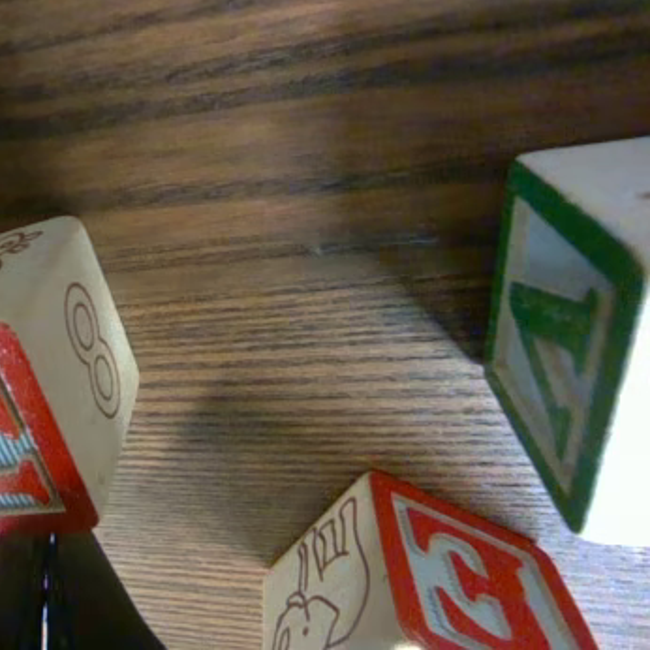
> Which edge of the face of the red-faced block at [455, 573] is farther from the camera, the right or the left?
right
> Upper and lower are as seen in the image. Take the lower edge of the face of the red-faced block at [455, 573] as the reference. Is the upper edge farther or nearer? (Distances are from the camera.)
farther
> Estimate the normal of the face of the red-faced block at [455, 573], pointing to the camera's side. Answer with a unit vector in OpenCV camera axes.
(0.51, -0.77, -0.39)
